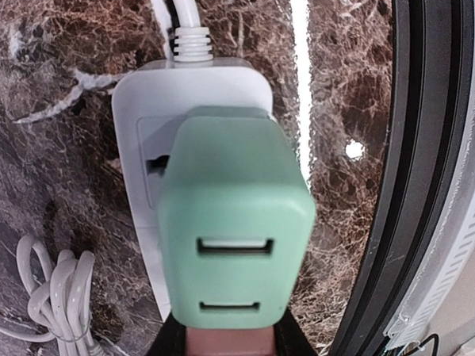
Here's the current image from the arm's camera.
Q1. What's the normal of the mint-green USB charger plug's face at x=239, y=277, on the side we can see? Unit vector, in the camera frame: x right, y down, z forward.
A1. x=0.08, y=0.49, z=-0.87

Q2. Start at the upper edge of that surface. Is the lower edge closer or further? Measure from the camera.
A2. Further.

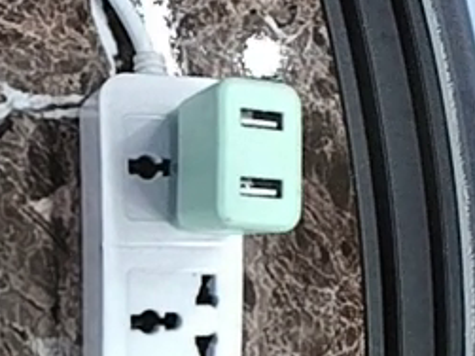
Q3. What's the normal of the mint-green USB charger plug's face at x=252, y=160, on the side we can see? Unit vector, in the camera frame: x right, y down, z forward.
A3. x=0.40, y=-0.09, z=-0.91

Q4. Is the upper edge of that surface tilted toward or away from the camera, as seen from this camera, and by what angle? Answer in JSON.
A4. {"direction": "away", "degrees": 7}

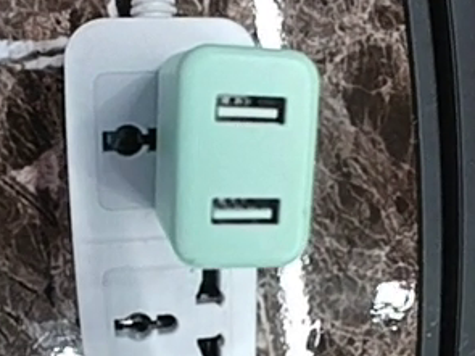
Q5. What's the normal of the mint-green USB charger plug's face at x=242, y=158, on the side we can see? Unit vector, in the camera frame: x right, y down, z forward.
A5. x=0.22, y=0.14, z=-0.97

